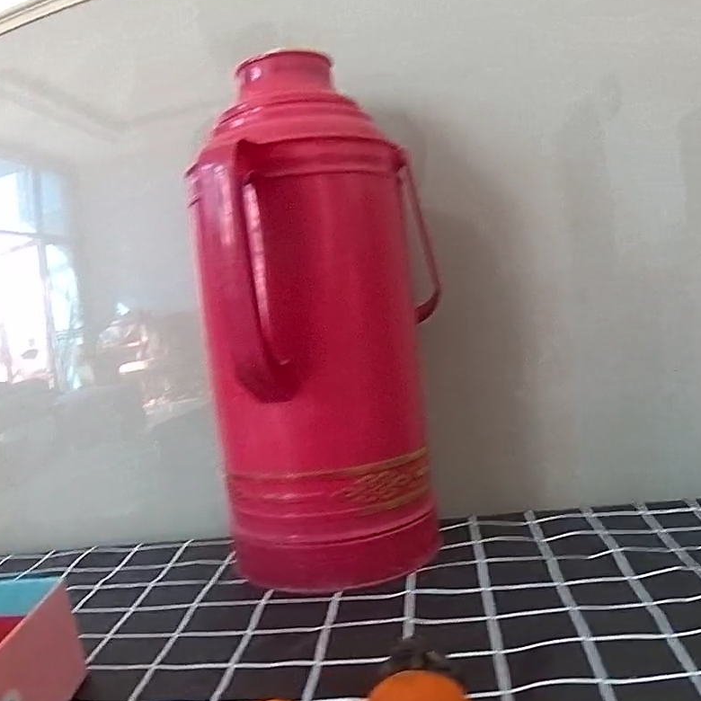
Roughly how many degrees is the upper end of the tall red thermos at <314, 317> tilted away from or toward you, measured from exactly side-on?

2 degrees toward me

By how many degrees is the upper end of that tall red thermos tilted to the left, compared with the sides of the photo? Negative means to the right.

5

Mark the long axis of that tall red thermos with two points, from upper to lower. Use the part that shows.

<291, 48> and <342, 591>

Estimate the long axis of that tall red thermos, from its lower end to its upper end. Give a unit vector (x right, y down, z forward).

x=-0.09, y=-0.99, z=-0.09

